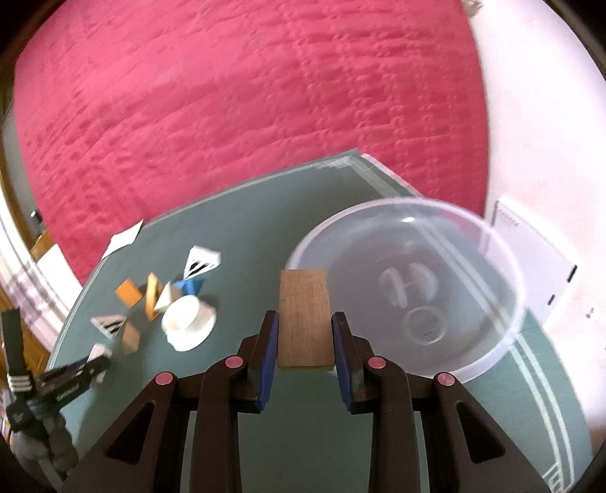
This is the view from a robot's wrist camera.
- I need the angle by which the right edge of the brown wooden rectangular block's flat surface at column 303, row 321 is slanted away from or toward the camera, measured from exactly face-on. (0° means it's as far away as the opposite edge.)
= 5° toward the camera
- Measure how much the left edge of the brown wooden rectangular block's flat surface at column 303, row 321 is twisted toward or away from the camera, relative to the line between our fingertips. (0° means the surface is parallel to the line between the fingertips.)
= 5° away from the camera
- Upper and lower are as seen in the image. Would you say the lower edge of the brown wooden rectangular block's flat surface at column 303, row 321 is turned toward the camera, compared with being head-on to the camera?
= yes
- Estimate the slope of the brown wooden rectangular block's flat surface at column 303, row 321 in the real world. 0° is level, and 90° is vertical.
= 11°
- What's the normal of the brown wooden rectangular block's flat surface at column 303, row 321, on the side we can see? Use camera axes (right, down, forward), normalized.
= (-0.09, -0.71, -0.70)
